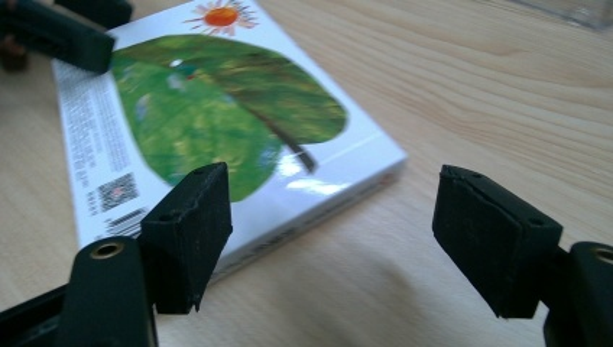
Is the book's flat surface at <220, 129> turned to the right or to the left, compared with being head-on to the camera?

to the left

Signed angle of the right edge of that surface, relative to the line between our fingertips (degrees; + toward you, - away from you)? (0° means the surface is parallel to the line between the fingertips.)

5

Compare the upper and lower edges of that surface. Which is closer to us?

the lower edge

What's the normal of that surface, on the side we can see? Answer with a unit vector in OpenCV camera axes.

x=-0.07, y=-0.52, z=-0.85

